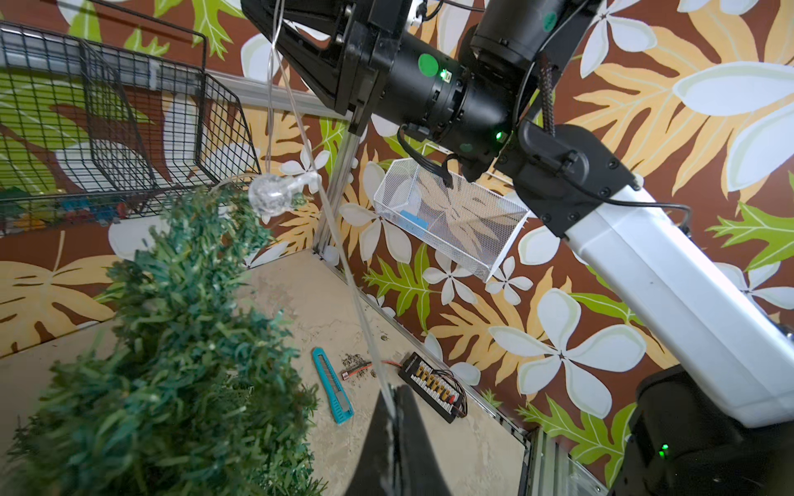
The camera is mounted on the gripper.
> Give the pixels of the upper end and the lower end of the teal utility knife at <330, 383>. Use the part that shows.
<315, 348> and <347, 420>
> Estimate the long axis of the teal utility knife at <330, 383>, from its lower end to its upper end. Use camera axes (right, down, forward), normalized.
x=-0.55, y=-0.57, z=0.61
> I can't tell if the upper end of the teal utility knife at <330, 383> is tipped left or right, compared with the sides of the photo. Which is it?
left
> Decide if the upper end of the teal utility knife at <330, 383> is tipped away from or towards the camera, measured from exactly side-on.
away from the camera
